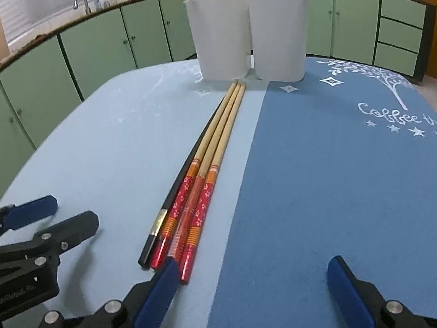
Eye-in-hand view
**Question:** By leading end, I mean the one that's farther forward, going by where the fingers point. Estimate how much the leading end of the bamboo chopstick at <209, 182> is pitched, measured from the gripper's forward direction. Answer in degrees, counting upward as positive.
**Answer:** 38

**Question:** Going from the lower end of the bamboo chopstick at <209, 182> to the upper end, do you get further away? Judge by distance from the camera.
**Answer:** Yes

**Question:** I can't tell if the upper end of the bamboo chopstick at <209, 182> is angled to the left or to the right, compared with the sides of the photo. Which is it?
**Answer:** Right

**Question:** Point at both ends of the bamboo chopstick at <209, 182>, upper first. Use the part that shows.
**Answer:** <244, 84> and <181, 282>

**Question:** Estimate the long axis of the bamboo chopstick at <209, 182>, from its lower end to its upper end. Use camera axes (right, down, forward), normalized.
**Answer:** x=0.22, y=-0.69, z=0.69

